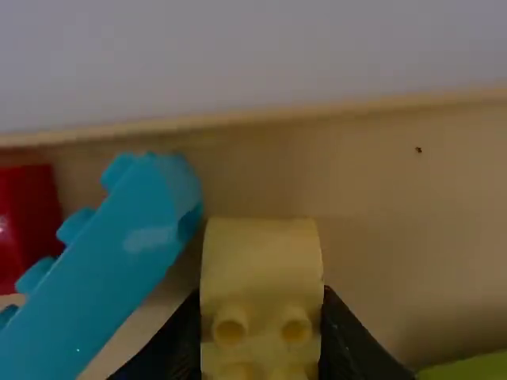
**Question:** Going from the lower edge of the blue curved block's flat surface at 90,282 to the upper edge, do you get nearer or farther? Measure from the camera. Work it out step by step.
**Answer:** Normal (right, down, forward): x=0.04, y=0.12, z=-0.99
Result: Nearer

